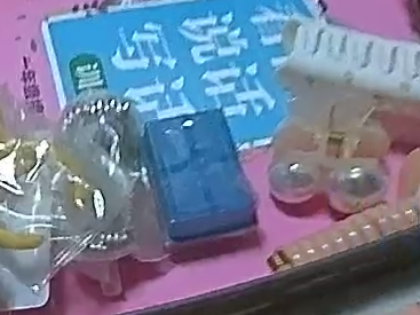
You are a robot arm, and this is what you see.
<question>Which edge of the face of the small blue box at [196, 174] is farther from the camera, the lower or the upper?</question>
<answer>Upper</answer>
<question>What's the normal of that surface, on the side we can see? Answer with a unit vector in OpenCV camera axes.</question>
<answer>x=0.03, y=-0.51, z=-0.86</answer>
